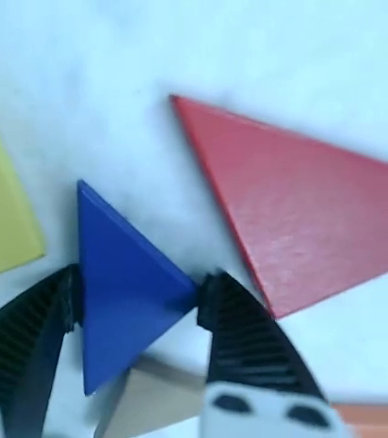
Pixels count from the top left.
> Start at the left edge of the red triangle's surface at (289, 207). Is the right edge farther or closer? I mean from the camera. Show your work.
Normal (right, down, forward): x=0.15, y=0.31, z=-0.94
Result: Farther
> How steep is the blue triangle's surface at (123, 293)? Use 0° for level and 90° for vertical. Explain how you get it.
Normal (right, down, forward): x=0.18, y=0.33, z=-0.93
Up: x=0.18, y=0.34, z=-0.92
Result: 1°
